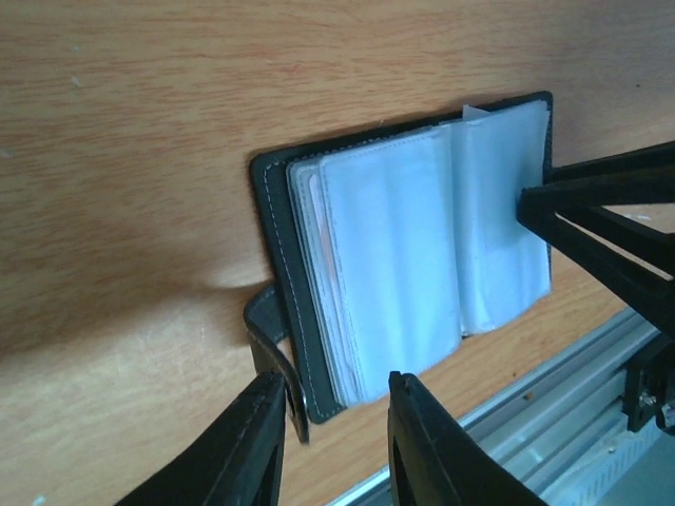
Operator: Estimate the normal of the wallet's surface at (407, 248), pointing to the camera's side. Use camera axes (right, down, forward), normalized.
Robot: [0.50, 0.20, -0.84]
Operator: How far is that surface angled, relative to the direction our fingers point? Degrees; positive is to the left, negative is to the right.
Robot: -31
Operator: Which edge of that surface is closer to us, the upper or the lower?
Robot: The upper edge
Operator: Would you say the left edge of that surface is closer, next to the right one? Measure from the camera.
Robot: Yes
